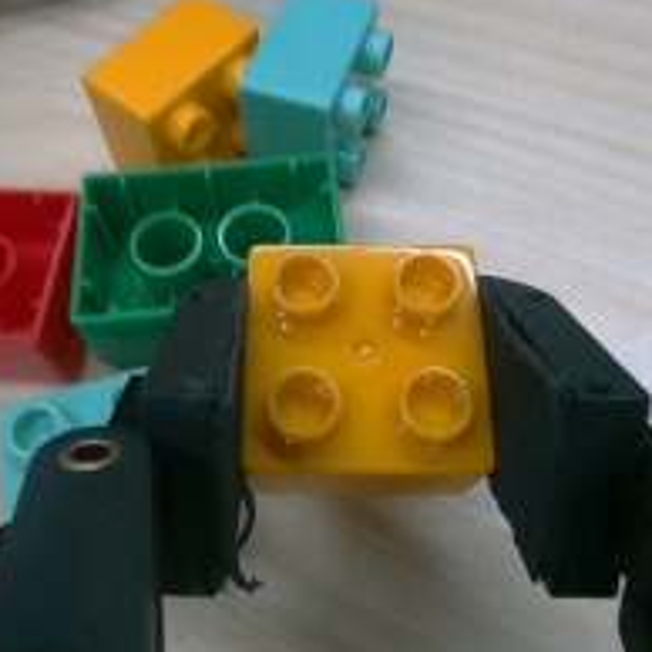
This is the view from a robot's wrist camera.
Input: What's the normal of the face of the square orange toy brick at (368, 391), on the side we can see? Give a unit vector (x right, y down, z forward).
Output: [0.03, -0.43, -0.90]
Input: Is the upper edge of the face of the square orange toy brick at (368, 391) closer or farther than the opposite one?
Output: Farther.
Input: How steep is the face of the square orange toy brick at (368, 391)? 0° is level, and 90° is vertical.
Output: 2 degrees.
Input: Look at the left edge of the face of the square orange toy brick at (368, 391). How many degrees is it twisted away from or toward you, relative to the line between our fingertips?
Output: Away by 1 degree.
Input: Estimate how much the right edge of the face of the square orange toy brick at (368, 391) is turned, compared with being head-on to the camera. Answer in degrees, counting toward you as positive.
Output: -5
